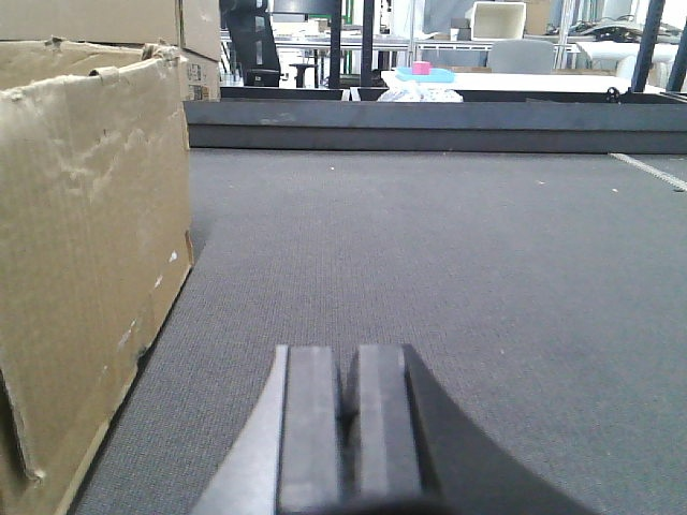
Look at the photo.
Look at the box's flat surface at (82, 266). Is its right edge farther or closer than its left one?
farther
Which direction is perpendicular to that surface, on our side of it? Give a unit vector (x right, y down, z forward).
x=1.00, y=0.03, z=0.05
